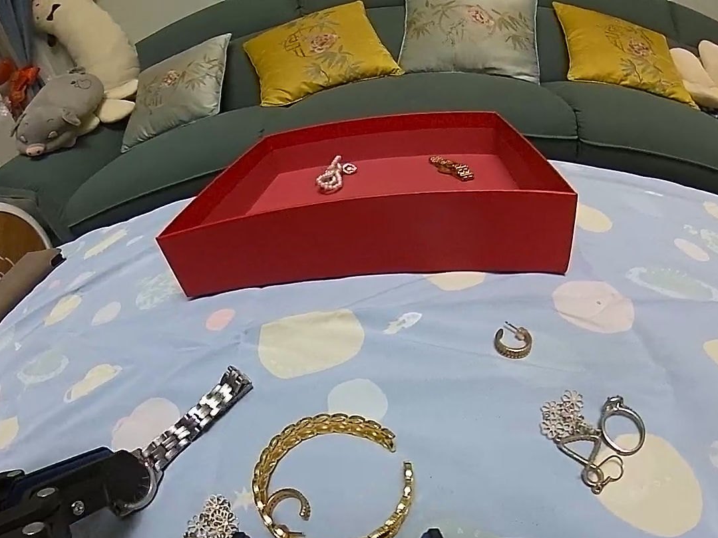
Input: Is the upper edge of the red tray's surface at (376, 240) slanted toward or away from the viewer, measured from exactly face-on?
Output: toward
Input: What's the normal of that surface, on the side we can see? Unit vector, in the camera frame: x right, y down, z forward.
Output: (-0.10, 0.57, -0.81)
